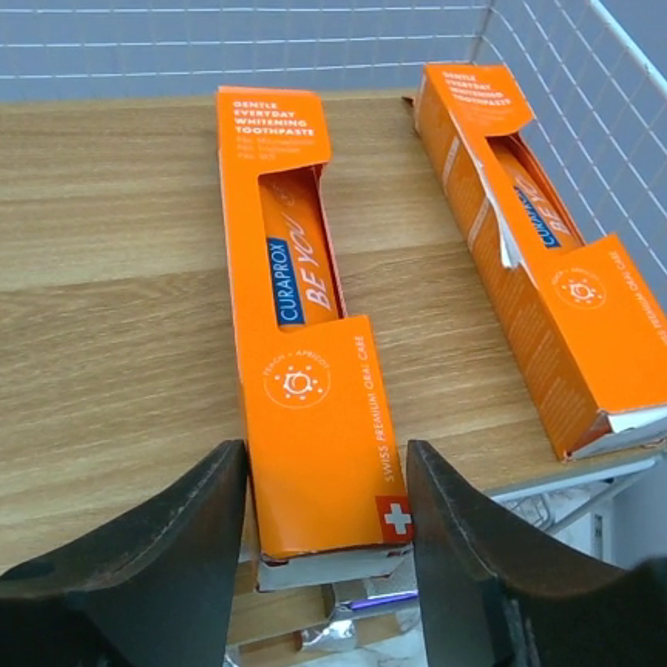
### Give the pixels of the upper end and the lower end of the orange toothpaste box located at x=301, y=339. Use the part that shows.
x=255, y=84 and x=345, y=582

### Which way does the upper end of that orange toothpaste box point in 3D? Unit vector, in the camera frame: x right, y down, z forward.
(-0.17, -0.80, 0.57)

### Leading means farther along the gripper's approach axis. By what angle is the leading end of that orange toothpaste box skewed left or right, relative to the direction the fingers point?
10° left

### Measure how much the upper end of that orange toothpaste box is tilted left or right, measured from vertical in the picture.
10° left

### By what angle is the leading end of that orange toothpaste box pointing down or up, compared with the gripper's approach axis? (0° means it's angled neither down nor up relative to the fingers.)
9° up

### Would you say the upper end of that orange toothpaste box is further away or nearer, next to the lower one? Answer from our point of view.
further away

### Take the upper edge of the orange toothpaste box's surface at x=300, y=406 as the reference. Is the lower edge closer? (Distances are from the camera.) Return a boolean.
true

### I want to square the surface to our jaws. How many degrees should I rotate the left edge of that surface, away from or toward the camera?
turn it 4° away from the camera

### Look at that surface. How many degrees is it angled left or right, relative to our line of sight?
0°

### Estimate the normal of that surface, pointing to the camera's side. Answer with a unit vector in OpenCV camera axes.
(0.04, -0.56, -0.83)

